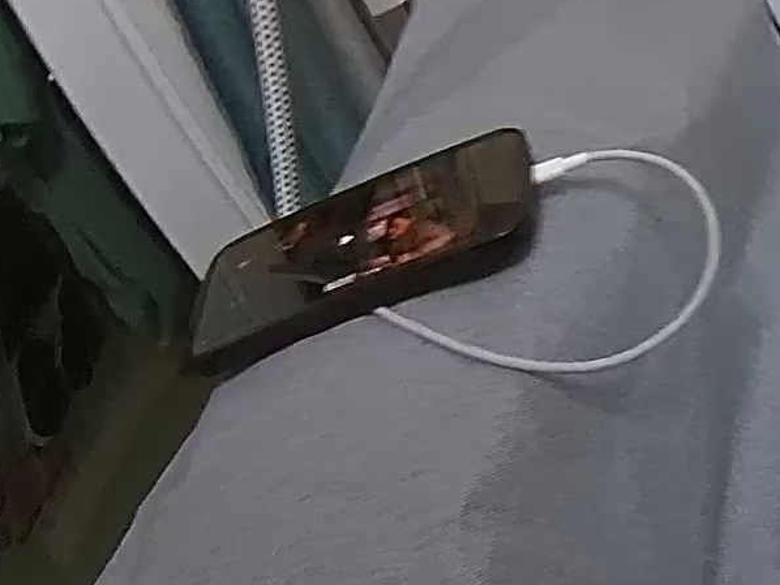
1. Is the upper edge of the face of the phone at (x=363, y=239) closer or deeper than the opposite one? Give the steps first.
Normal (right, down, forward): x=-0.46, y=-0.69, z=-0.56
Result: Deeper
